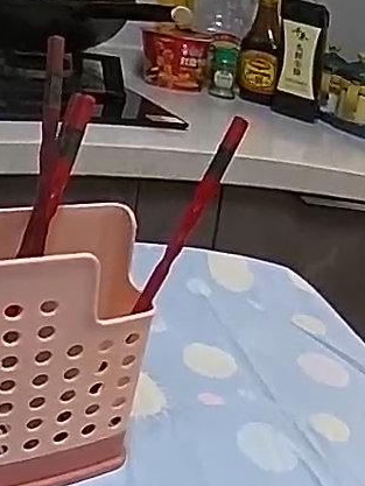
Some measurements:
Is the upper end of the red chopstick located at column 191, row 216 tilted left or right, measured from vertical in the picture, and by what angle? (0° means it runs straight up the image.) 29° right
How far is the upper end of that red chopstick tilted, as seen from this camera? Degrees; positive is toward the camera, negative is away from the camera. -5
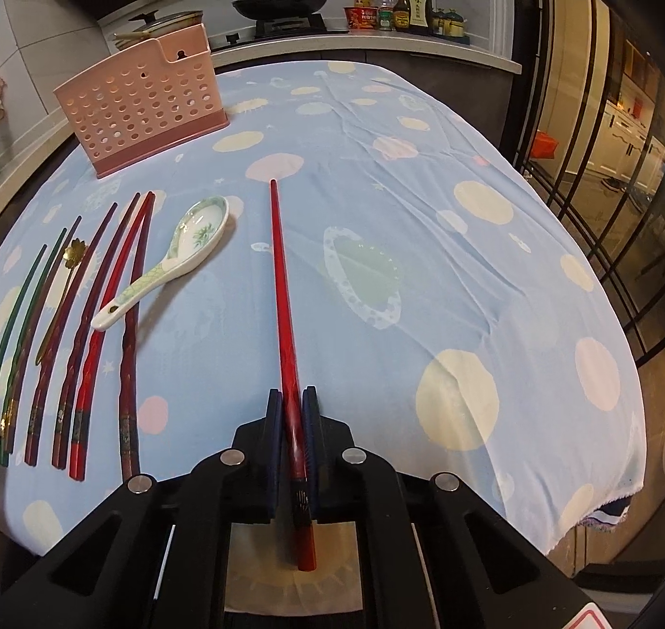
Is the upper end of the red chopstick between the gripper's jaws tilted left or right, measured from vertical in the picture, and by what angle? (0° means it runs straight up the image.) 5° left
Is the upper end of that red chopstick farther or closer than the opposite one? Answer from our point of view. Farther
